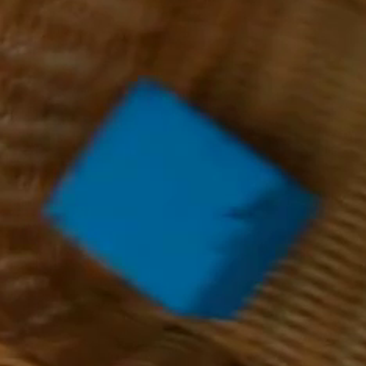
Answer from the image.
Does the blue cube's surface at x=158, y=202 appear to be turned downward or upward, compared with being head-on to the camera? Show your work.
Normal (right, down, forward): (-0.33, -0.21, -0.92)
Result: Up.

